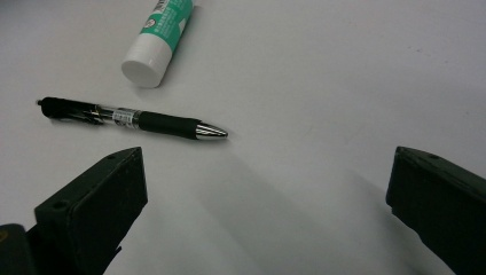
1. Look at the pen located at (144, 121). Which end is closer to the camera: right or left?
Right.
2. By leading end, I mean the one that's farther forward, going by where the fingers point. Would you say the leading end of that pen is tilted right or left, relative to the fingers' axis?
Left.
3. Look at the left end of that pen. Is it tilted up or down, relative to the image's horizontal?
Up.
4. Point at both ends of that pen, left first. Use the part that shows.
(36, 105) and (227, 134)
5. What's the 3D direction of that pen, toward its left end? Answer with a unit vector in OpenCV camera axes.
(-0.94, -0.14, 0.30)
